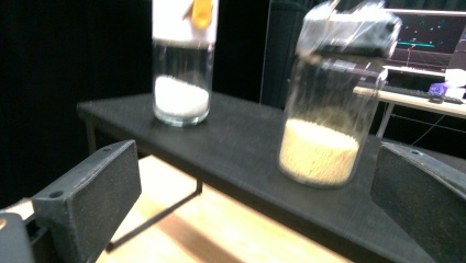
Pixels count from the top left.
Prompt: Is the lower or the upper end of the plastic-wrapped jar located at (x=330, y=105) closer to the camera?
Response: The upper end

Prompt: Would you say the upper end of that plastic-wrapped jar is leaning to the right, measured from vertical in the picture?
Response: Yep

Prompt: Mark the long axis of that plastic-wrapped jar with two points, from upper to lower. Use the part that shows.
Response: (x=352, y=15) and (x=310, y=184)

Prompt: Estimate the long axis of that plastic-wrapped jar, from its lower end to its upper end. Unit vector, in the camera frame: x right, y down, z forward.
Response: x=0.10, y=-0.93, z=-0.36

